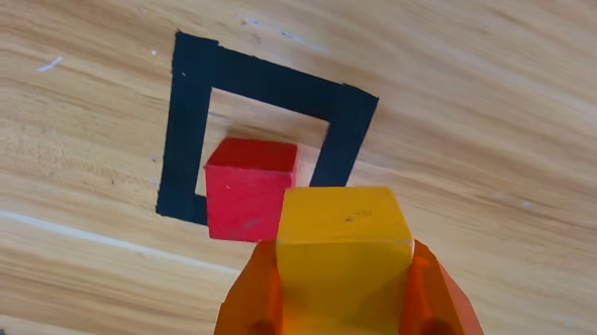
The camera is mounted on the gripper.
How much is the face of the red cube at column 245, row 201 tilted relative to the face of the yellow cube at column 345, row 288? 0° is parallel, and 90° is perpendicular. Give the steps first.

Normal (right, down, forward): [-0.04, 0.37, -0.93]
Other normal: [-0.04, 0.37, -0.93]
Result: 0°.

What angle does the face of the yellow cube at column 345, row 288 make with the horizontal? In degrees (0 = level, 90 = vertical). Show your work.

Normal (right, down, forward): [-0.04, 0.37, -0.93]
Up: [-0.06, 0.38, -0.92]
Result: 1°.

